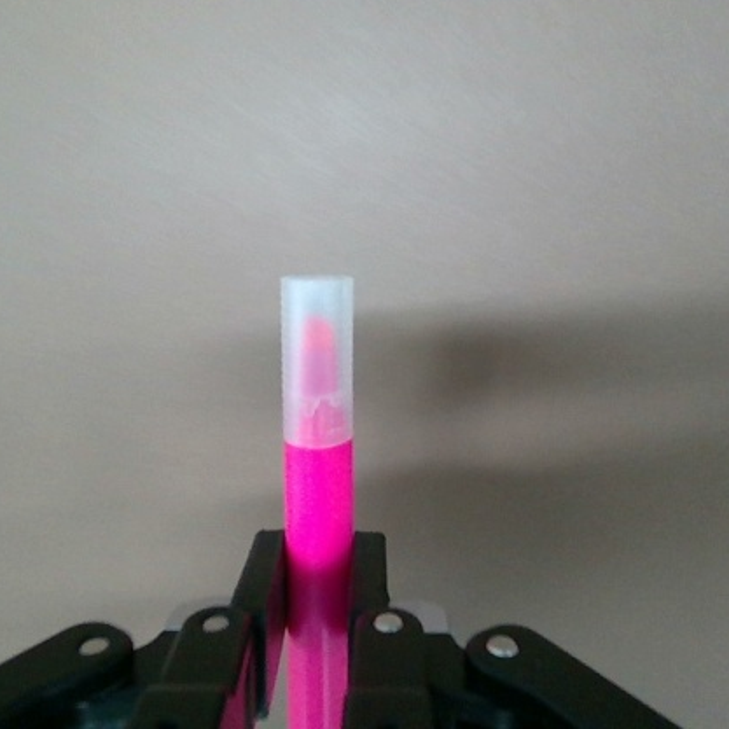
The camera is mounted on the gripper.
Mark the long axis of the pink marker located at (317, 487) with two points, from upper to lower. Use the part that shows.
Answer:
(317, 278) and (318, 728)
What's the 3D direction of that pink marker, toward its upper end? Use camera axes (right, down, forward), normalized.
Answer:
(0.01, -0.98, -0.18)
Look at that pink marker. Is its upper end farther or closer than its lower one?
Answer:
closer
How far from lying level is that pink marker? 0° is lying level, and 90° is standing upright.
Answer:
0°
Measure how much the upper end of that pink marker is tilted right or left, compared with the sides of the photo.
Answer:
0°
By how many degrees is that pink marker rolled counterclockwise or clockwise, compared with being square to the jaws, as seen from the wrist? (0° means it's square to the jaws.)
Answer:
clockwise by 2°
